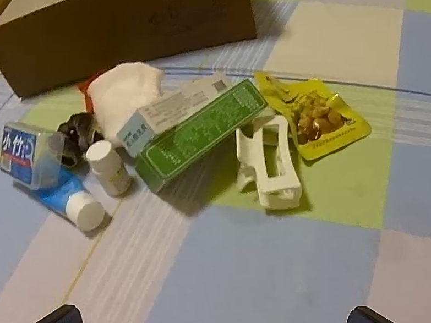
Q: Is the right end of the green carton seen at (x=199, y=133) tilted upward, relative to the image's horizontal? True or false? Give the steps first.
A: Ends: right (x=257, y=89); left (x=141, y=179)
Result: true
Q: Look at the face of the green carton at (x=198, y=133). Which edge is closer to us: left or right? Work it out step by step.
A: Normal (right, down, forward): (0.27, -0.22, -0.94)
Result: left
